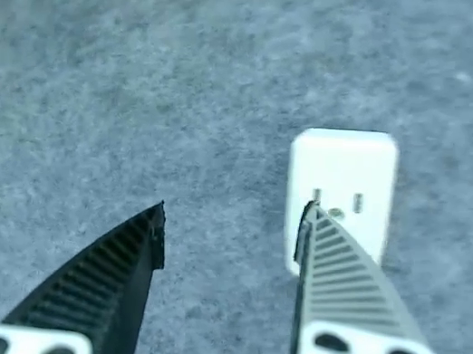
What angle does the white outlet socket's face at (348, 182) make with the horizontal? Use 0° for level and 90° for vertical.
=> 2 degrees
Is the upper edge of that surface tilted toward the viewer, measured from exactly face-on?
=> yep
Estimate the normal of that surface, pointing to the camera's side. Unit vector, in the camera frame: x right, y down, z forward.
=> x=-0.30, y=0.23, z=-0.93
